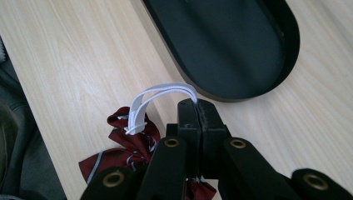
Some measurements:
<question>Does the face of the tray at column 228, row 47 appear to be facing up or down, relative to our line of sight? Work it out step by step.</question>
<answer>Normal (right, down, forward): x=-0.02, y=-0.15, z=-0.99
Result: up</answer>
